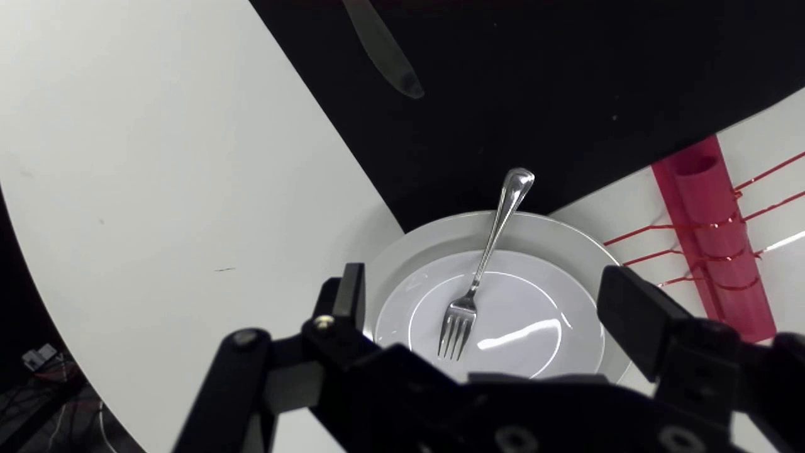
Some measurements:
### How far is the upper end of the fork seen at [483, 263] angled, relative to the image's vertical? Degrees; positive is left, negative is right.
-23

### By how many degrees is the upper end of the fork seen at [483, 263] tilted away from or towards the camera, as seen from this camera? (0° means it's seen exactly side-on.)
38° towards

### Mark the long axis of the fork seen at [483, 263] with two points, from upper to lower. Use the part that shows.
[523, 168] and [443, 358]

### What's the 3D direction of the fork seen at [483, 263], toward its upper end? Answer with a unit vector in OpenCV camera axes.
x=0.21, y=-0.79, z=-0.57

